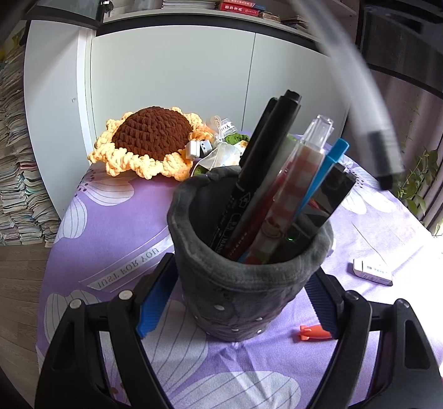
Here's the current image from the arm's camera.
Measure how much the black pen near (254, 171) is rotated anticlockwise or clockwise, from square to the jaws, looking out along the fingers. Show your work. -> Ends: lower (213, 251); upper (295, 92)
Axis, upper to lower (right, down, forward): (-0.37, 0.80, 0.47)
Fingers: (0.09, -0.26, 0.96)
Result: 25 degrees clockwise
